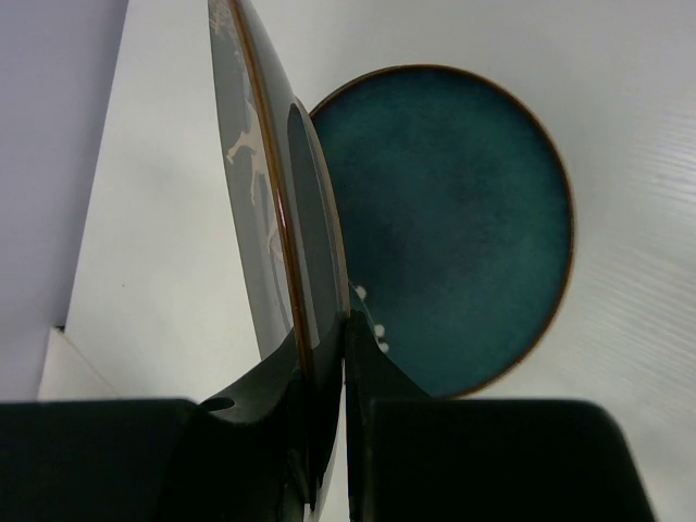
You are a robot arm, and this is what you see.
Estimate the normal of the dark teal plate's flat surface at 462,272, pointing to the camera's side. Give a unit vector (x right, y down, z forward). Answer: x=-0.61, y=-0.06, z=-0.79
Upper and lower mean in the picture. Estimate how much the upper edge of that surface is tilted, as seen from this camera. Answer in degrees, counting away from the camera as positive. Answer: 3
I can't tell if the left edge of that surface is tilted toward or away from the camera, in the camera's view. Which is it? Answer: Away.
